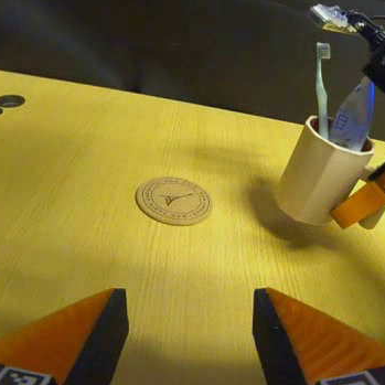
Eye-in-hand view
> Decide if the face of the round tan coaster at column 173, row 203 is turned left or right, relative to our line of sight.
Right
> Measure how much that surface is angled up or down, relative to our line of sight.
Up by 48 degrees
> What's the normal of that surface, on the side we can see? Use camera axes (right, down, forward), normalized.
x=0.22, y=-0.76, z=-0.62
